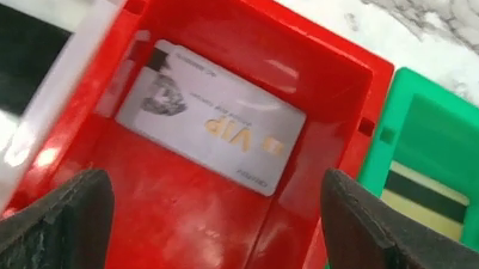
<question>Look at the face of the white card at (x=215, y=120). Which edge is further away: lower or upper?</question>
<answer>the upper edge</answer>
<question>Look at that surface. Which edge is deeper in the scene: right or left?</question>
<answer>the right edge</answer>
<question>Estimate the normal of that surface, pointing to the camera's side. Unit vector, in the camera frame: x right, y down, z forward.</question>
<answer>[0.23, -0.17, -0.96]</answer>
